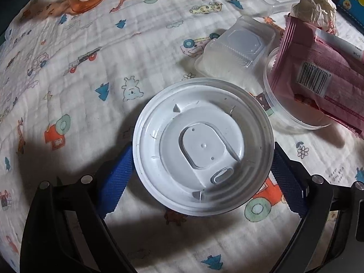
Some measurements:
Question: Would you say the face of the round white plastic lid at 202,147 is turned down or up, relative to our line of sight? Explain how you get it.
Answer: Normal (right, down, forward): (-0.12, -0.24, -0.96)
Result: Up

